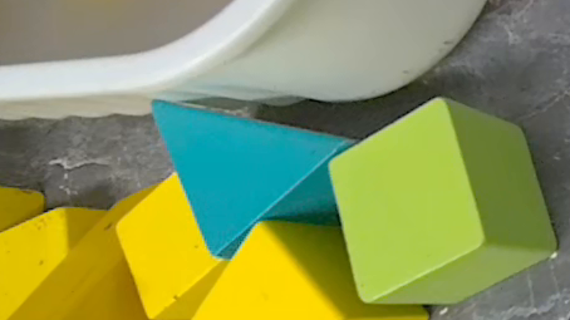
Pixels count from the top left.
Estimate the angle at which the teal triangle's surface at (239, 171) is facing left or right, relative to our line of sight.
left by 47°
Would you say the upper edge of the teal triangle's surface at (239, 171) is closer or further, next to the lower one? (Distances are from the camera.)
further
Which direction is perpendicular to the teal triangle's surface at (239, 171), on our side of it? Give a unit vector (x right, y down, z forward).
[-0.69, -0.15, -0.71]
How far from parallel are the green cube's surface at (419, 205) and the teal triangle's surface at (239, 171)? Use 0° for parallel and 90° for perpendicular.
1°
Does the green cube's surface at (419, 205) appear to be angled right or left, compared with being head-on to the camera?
left
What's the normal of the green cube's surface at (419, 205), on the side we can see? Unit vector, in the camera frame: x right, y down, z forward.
[-0.68, -0.15, -0.72]
